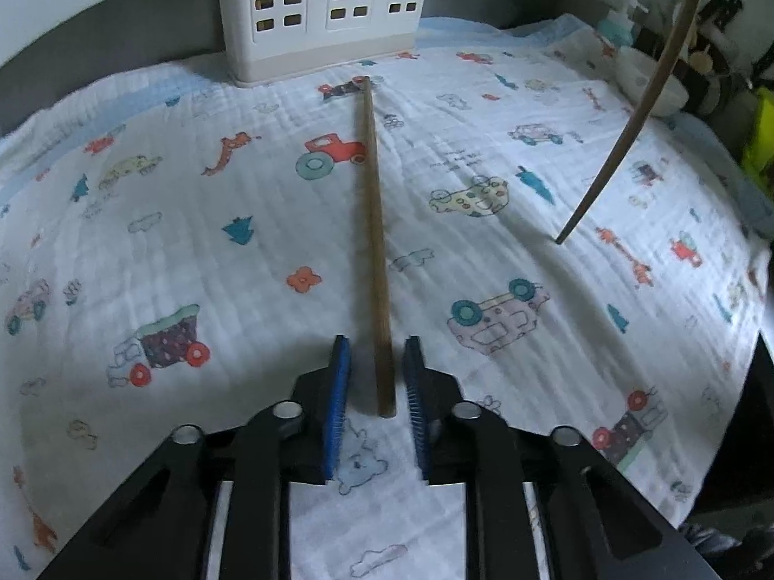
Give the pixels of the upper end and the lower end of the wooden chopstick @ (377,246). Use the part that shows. (367,76) and (386,417)
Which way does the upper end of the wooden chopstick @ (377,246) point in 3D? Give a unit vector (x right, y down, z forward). [-0.06, -0.89, 0.45]
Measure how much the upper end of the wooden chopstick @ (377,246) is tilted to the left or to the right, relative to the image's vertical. Left by 3 degrees.
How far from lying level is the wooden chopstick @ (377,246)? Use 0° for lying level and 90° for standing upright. 1 degree.
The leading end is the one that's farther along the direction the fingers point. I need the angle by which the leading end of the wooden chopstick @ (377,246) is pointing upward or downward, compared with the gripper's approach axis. Up by 43 degrees.
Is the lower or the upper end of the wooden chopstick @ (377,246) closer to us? Lower.
